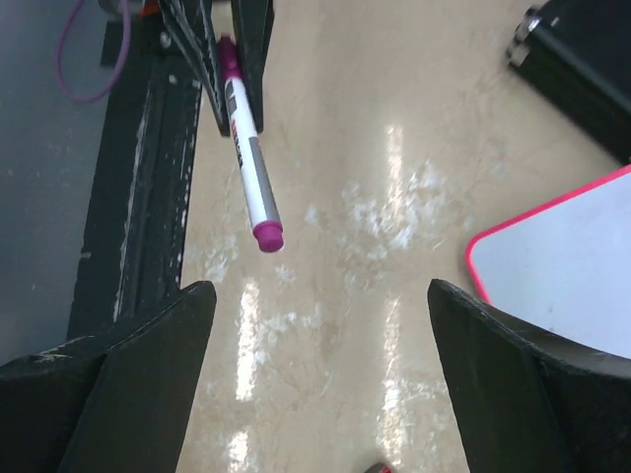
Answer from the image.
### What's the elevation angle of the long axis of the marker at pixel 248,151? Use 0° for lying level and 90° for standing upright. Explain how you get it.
Ends: lower 271,252; upper 222,35
Axis, upper to lower (right, down, forward): (0.25, 0.78, -0.57)
Up: (-0.05, -0.22, -0.97)
Result: 22°

